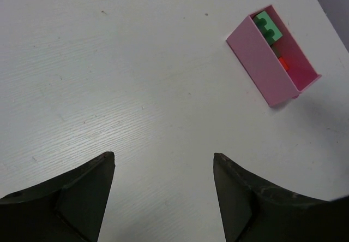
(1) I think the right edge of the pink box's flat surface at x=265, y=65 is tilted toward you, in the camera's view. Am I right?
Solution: yes
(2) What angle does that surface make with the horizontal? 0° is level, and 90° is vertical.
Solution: 89 deg
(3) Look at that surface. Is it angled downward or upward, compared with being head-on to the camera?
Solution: downward
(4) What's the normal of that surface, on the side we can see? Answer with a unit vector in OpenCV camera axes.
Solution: x=-0.76, y=0.49, z=-0.43
